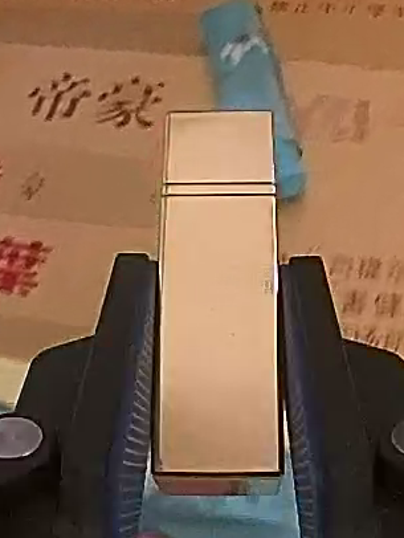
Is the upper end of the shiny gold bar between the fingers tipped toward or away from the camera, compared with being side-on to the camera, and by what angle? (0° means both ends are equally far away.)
away by 26°

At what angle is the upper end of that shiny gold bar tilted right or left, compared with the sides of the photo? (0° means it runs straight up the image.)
0°

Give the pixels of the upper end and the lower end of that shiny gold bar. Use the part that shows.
216,111 and 215,492

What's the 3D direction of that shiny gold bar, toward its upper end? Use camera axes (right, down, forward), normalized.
x=0.01, y=-0.89, z=0.46

